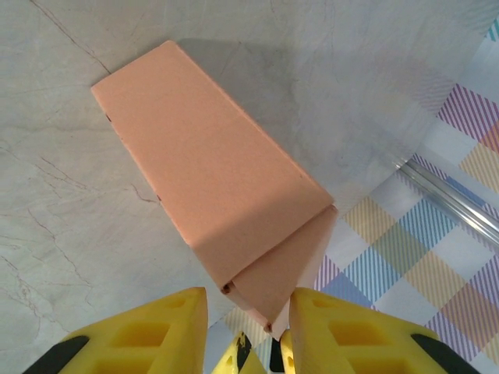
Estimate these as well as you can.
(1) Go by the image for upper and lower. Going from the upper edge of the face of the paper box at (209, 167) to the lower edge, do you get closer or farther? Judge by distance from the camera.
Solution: Closer
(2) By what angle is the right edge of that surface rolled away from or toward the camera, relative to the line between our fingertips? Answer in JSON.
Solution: {"direction": "toward", "degrees": 7}
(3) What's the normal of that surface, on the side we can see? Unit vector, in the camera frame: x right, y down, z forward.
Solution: (-0.12, -0.42, -0.90)
